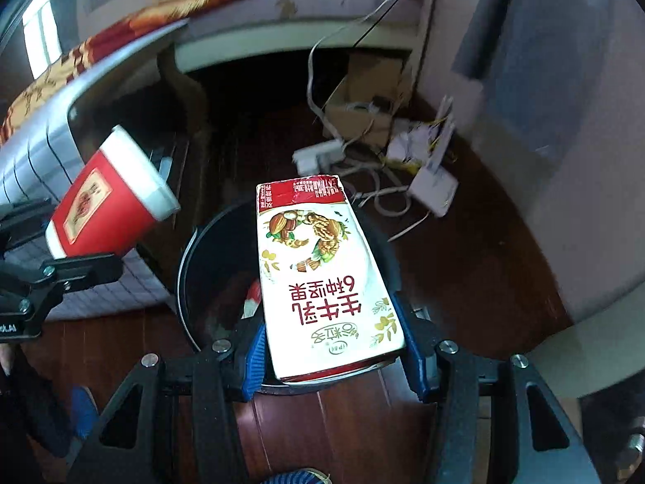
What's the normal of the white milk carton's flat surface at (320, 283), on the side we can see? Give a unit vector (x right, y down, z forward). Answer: (-0.03, -0.63, -0.78)
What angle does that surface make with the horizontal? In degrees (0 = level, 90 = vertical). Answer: 8 deg
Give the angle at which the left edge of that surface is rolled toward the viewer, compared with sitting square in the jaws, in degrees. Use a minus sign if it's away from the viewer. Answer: 0
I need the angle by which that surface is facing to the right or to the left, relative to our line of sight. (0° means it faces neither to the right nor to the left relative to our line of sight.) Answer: to the left by 3 deg
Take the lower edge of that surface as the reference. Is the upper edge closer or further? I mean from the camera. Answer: further
